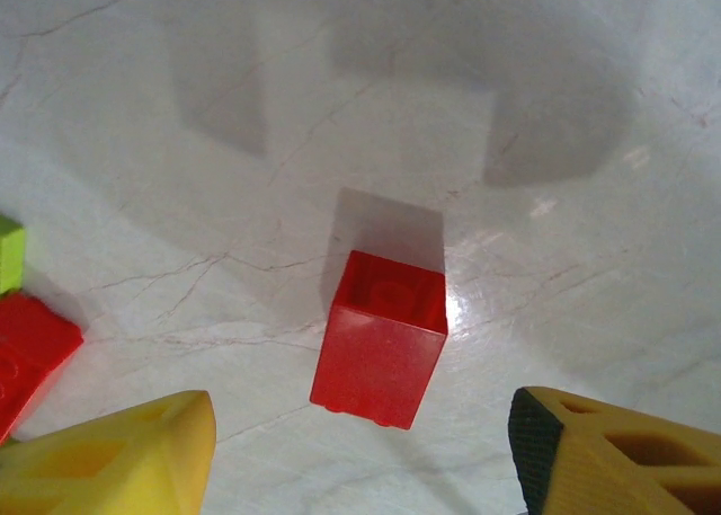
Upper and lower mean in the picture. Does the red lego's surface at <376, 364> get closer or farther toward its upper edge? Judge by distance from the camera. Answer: closer
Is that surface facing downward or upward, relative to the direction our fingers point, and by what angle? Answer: downward by 3°
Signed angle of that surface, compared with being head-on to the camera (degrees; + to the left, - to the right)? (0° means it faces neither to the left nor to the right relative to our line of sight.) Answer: 4
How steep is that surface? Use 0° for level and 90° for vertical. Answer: 5°
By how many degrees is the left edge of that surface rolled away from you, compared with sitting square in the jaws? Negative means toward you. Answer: 5
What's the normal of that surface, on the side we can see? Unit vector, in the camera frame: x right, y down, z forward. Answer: x=-0.08, y=0.51, z=-0.86
